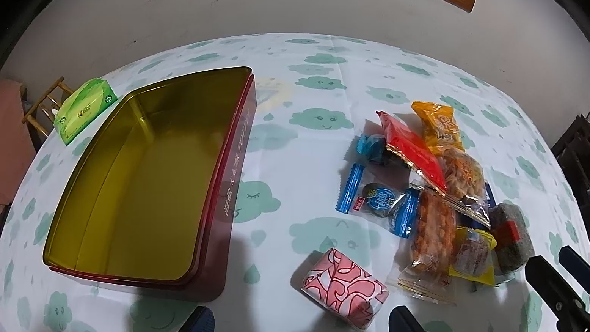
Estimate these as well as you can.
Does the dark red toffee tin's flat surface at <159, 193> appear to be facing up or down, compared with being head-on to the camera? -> up
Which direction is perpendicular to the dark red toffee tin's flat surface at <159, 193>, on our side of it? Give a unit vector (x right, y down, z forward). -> (0.01, -0.66, -0.76)
